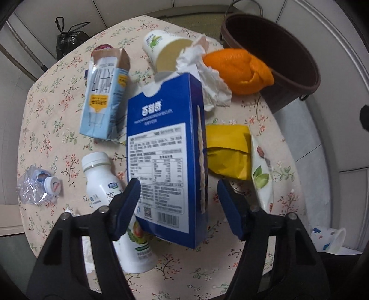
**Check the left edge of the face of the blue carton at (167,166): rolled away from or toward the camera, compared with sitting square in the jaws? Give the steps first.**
Normal (right, down, forward): (-0.53, -0.07, -0.85)
Line between the fingertips: (1.00, 0.01, 0.06)
Result: Away.

